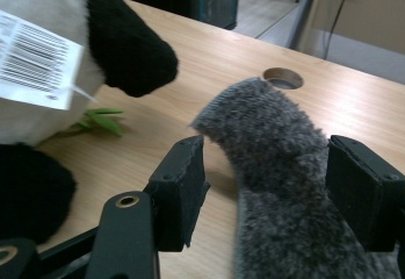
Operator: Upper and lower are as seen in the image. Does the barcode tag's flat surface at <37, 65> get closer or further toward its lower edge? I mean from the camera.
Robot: Closer
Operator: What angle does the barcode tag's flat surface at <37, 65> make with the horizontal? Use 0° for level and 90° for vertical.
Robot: 52 degrees
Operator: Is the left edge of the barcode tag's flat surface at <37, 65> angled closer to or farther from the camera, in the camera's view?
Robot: Closer to the camera
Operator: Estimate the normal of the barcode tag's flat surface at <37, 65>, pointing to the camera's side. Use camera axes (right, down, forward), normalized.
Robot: [0.71, -0.19, -0.68]
